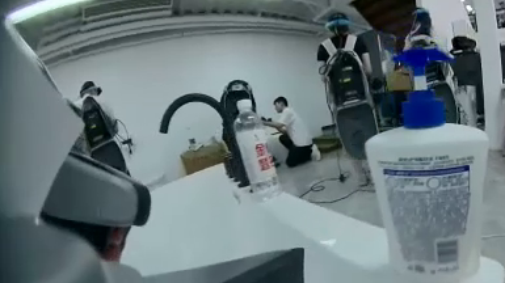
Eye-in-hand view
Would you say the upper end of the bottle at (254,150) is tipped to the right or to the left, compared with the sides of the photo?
left
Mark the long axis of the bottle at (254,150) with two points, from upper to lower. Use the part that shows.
(243,99) and (269,198)
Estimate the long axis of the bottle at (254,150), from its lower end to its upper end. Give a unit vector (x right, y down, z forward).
(-0.25, -0.97, 0.02)
